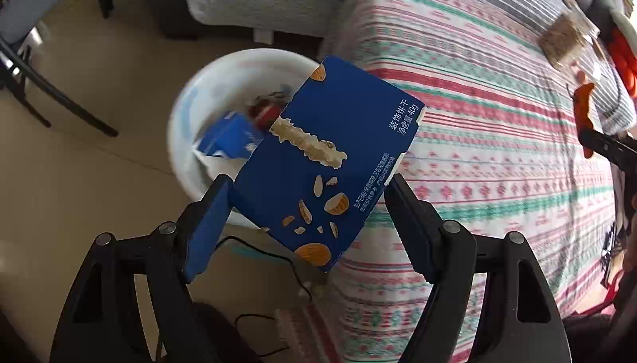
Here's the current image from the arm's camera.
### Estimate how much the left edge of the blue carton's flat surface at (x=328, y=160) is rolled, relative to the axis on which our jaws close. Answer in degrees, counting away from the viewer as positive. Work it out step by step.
Normal (right, down, forward): [-0.06, -0.08, -1.00]
Line between the fingertips: [1.00, 0.00, 0.04]
Result: 6

